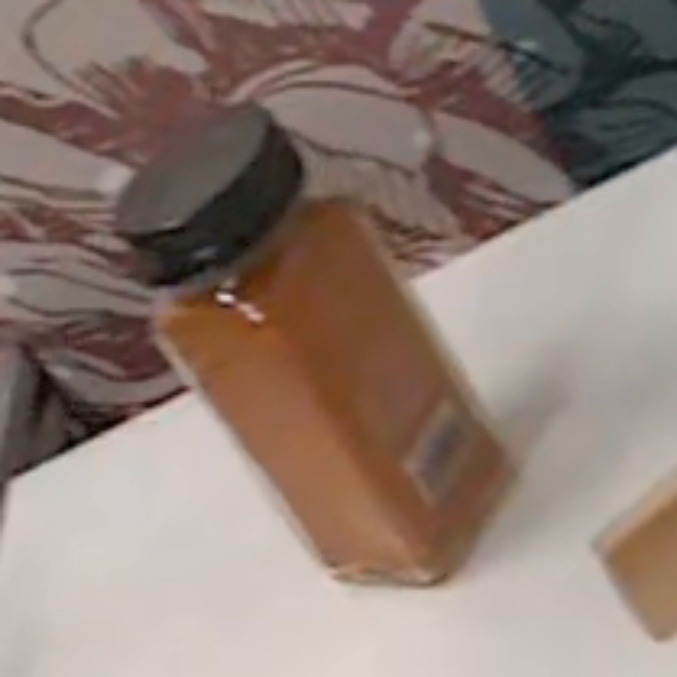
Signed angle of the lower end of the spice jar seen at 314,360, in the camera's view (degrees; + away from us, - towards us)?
27
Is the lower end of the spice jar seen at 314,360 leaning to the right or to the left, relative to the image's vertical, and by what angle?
Right by 33 degrees.
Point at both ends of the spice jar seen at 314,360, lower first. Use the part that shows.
450,570 and 173,142
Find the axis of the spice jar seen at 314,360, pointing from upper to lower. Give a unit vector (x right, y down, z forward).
(0.51, 0.74, 0.44)
